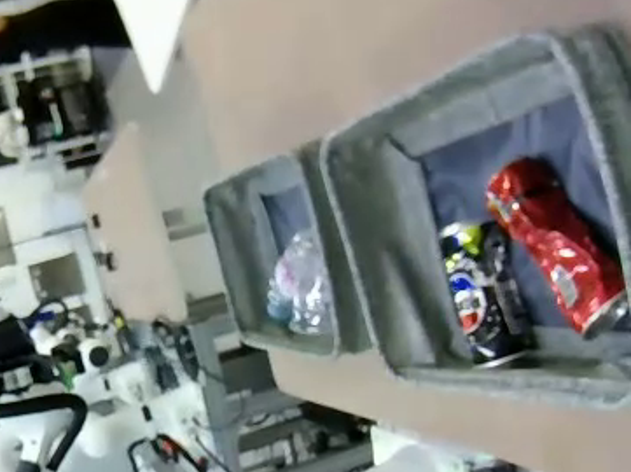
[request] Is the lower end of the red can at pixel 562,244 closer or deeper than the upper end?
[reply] Closer
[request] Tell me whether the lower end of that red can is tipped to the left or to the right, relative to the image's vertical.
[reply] To the right
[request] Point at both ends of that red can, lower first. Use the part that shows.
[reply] 611,327 and 506,166
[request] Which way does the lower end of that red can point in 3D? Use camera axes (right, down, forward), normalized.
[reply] x=0.39, y=0.73, z=-0.56
